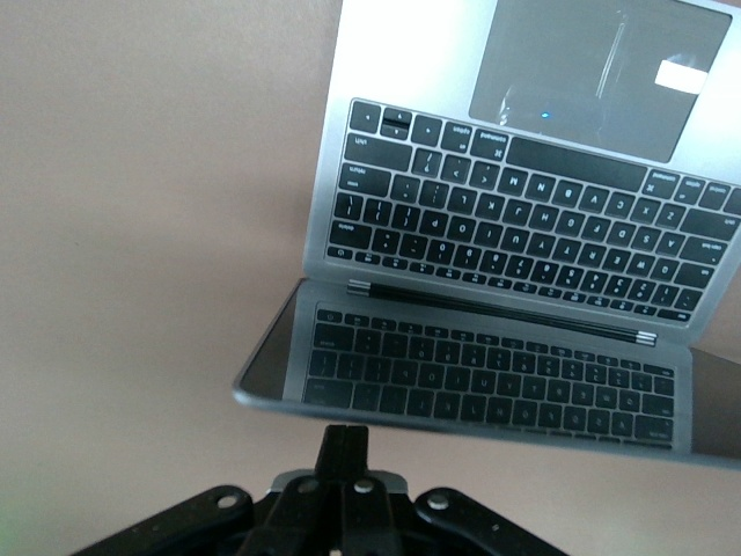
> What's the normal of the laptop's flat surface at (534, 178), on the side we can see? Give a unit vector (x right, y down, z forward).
[0.02, 0.37, -0.93]
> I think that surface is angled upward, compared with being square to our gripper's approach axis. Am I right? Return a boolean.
False
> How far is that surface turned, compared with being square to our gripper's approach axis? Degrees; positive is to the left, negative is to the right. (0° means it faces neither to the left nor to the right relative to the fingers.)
-2
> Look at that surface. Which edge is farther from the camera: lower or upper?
The lower edge.
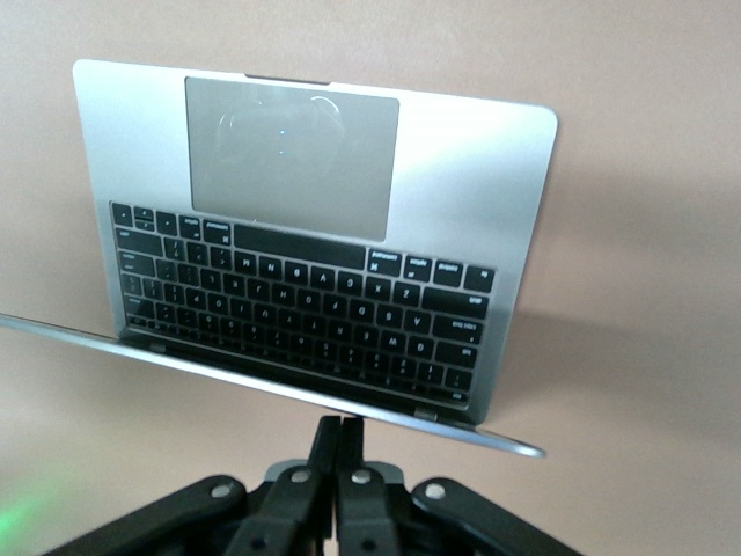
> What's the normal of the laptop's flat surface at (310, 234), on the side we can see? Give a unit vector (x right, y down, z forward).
[-0.25, 0.36, -0.90]
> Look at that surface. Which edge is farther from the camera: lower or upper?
The lower edge.
